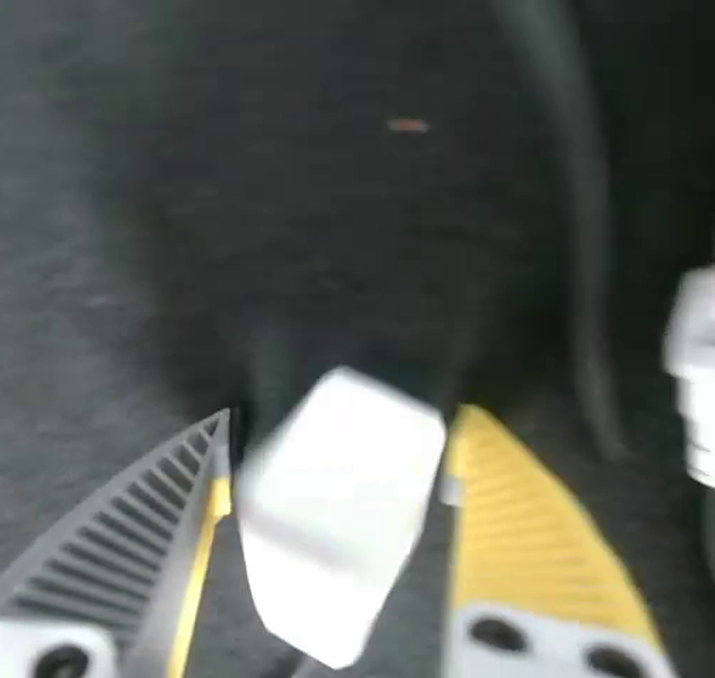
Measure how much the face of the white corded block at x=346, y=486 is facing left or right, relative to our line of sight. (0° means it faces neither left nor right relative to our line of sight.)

Right by 6 degrees.

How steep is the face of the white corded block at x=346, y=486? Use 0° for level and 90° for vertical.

37 degrees.

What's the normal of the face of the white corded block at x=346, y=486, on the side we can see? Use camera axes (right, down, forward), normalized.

x=0.13, y=-0.11, z=-0.99

